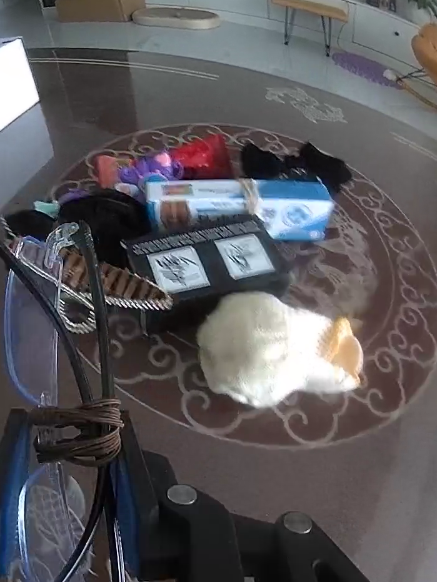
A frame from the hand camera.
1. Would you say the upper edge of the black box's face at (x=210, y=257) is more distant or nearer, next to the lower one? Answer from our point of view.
more distant
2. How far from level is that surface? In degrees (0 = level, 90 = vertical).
1°
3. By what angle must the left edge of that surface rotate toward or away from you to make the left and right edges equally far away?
turn it 7° away from me
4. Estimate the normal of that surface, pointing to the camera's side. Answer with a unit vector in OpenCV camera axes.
[0.12, -0.59, -0.80]
